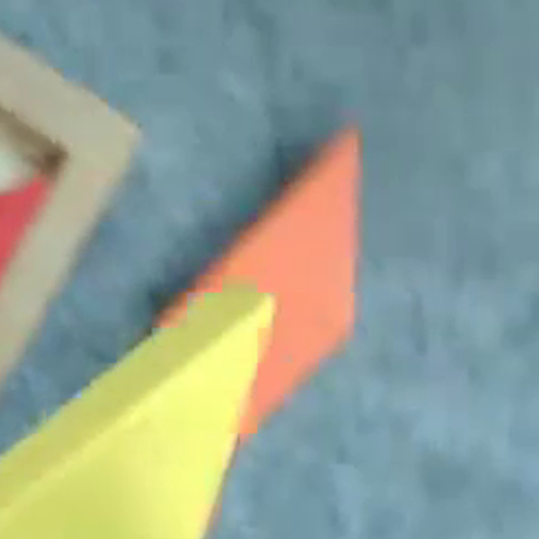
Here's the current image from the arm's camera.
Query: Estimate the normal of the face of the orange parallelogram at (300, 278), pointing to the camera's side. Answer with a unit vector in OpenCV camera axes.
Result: [0.45, -0.07, -0.89]
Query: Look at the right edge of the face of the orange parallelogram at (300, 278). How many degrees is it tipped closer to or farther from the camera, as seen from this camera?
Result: Farther from the camera by 28 deg
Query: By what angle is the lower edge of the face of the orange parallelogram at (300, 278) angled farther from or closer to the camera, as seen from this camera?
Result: Closer to the camera by 4 deg
